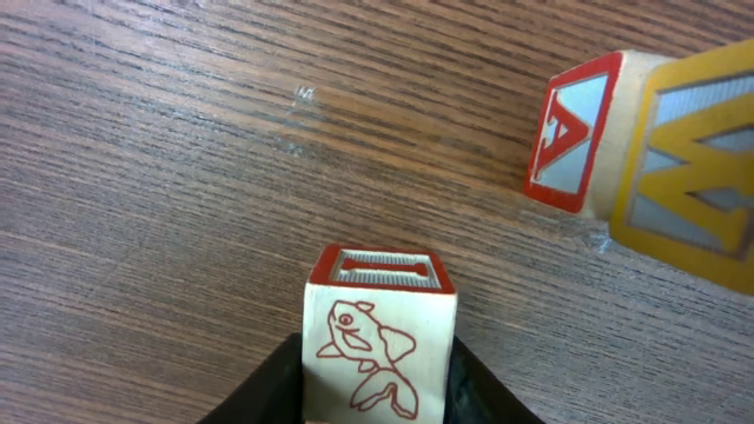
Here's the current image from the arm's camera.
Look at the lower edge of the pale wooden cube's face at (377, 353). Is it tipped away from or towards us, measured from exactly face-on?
away
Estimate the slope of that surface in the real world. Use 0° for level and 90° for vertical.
5°
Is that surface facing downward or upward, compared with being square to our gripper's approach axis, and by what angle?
19° up
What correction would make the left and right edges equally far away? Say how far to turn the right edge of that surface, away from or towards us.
turn it 1° towards us
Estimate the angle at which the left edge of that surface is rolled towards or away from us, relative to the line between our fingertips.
0°
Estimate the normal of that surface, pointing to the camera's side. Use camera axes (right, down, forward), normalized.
x=0.01, y=0.10, z=-1.00
